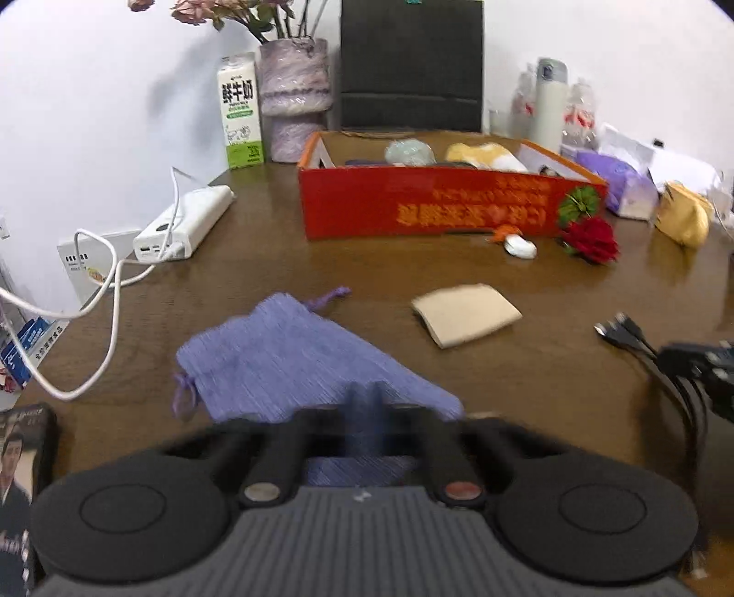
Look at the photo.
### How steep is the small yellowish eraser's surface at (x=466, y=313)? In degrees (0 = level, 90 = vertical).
6°

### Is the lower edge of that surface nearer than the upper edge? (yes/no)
yes

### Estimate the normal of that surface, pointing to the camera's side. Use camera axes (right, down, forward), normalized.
(-0.02, -0.74, -0.67)

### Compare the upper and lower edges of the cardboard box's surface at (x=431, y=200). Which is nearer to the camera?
upper

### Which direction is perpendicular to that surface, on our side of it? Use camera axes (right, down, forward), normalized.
(0.06, 0.63, -0.78)

